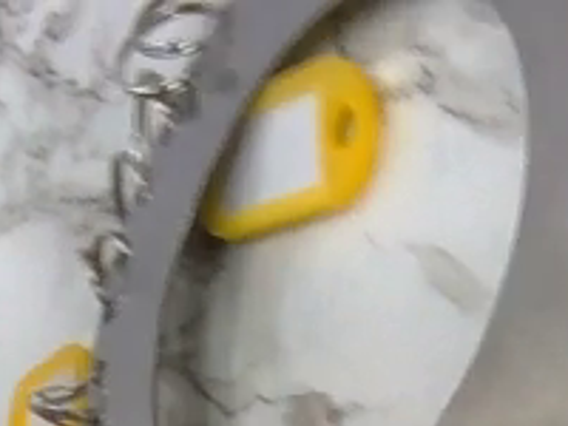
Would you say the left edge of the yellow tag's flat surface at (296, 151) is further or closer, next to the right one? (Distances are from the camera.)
Further
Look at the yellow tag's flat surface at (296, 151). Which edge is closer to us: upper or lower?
The lower edge
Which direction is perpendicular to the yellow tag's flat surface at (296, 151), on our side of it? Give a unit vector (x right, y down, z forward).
[-0.79, -0.21, -0.58]
